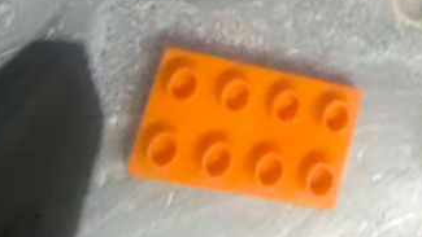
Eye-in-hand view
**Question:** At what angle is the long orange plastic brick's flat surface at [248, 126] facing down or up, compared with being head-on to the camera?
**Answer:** down by 14°

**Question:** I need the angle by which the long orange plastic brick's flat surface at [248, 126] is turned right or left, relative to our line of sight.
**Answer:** right by 6°

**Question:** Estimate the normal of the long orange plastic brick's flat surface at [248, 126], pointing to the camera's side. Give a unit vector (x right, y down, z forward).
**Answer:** (0.06, 0.24, -0.97)

